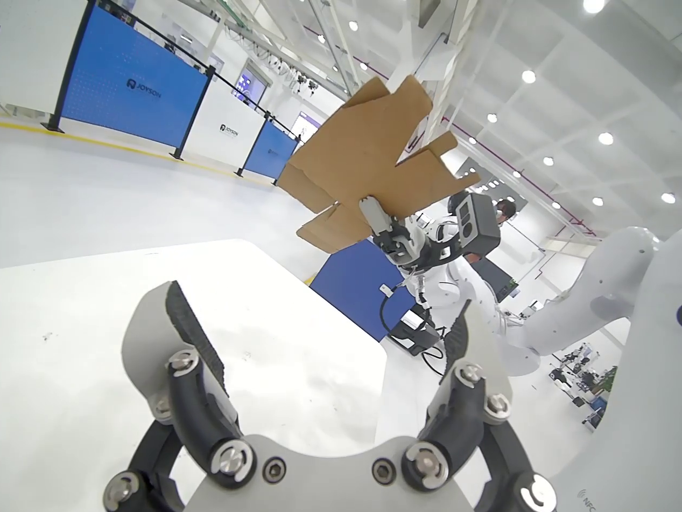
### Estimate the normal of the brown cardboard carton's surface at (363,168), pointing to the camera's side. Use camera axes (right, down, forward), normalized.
x=-0.16, y=0.80, z=-0.57

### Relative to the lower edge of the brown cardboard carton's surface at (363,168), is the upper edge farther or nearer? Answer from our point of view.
Nearer.

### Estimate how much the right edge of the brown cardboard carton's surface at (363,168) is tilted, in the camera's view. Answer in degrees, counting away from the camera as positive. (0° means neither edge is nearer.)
-8

